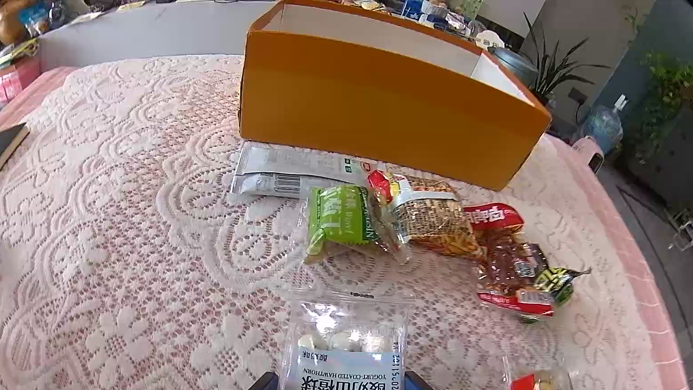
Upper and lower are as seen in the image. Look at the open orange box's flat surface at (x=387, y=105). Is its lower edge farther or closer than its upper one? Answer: Farther
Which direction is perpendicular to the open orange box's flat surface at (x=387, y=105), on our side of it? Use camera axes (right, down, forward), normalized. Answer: (0.01, 0.68, -0.74)
